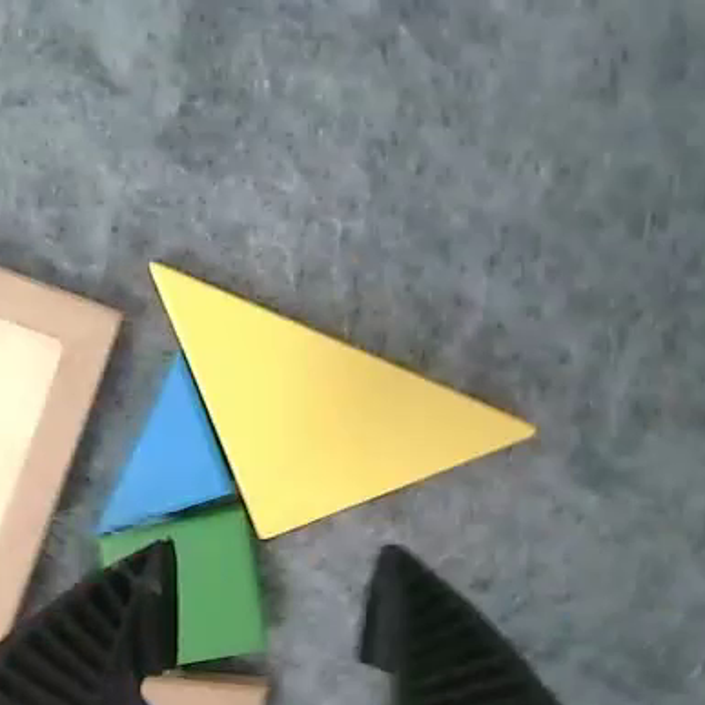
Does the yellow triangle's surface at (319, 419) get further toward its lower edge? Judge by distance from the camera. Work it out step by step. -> Normal (right, down, forward): [0.18, 0.14, -0.97]
Result: yes
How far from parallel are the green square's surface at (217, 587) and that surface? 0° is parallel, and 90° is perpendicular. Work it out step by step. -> Normal (right, down, forward): [0.12, 0.14, -0.98]
Other normal: [0.18, 0.14, -0.97]
Result: 3 degrees
